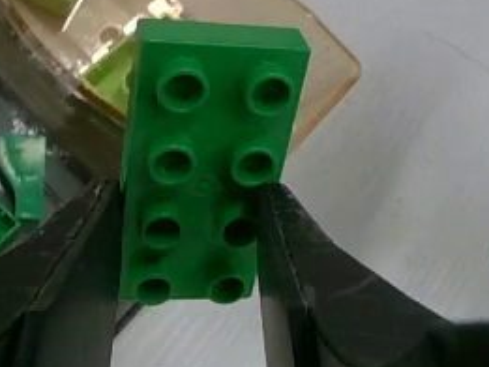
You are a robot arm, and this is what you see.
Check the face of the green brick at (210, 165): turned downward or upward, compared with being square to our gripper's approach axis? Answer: up
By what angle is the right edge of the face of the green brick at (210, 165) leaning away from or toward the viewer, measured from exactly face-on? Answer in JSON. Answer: {"direction": "away", "degrees": 7}
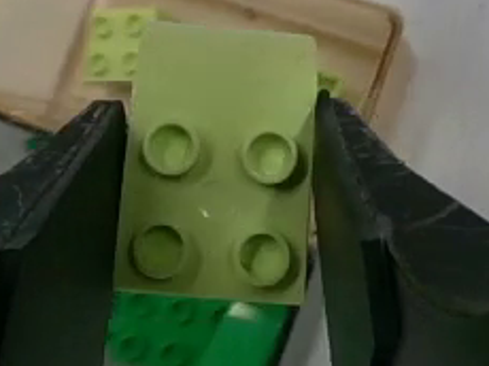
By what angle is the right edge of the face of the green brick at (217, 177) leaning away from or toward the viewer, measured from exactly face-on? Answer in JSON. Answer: {"direction": "none", "degrees": 0}
